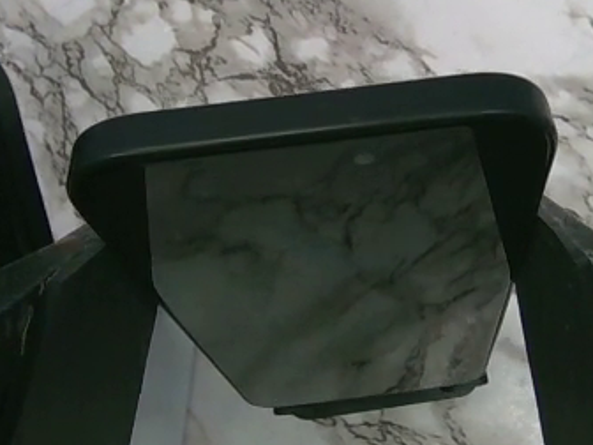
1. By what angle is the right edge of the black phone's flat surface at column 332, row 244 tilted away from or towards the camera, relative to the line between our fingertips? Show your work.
Normal (right, down, forward): x=0.05, y=0.87, z=-0.49
Line between the fingertips: x=0.99, y=0.00, z=-0.10
Result: away by 6°
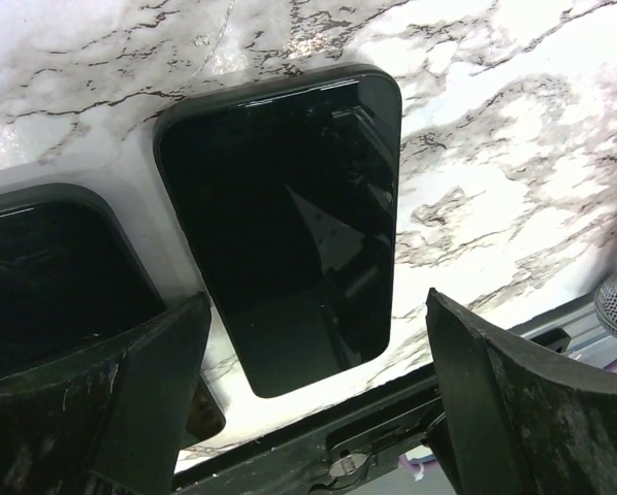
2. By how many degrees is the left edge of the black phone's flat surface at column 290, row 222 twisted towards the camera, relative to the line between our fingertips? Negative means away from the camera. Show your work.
Normal (right, down, forward): x=0.31, y=0.61, z=-0.73
Line between the fingertips: x=1.00, y=-0.01, z=-0.06
Result: 20
